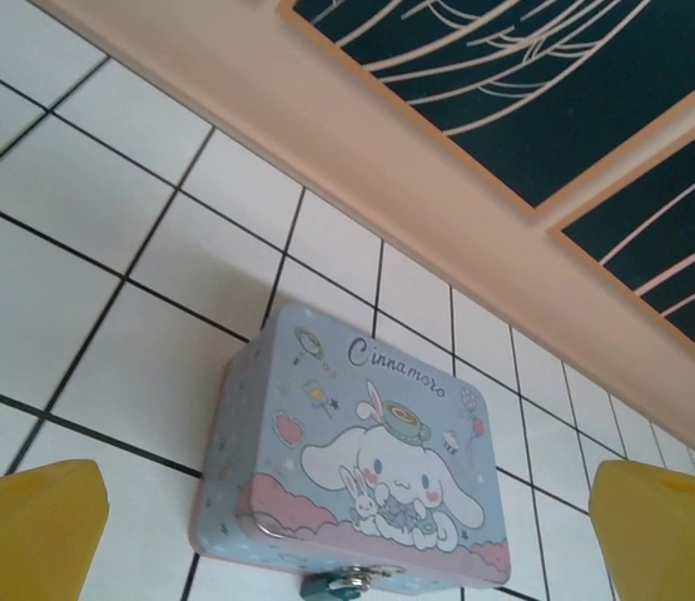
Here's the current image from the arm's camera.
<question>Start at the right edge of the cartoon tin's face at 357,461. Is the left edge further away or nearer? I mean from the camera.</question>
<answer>nearer</answer>
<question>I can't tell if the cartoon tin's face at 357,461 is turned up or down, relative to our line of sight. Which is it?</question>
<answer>up</answer>
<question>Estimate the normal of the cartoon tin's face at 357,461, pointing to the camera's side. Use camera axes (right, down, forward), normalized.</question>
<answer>(0.59, -0.49, -0.64)</answer>
